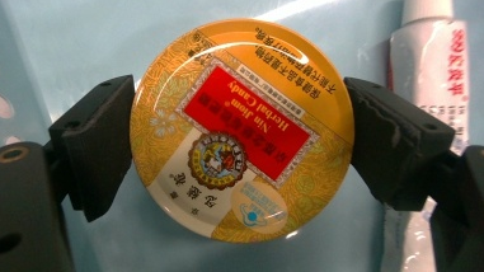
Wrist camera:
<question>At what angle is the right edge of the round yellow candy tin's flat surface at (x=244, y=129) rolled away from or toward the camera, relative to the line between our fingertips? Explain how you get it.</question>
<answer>Normal (right, down, forward): (0.07, 0.09, -0.99)
Line between the fingertips: (1.00, 0.00, 0.08)
Result: toward by 1°</answer>
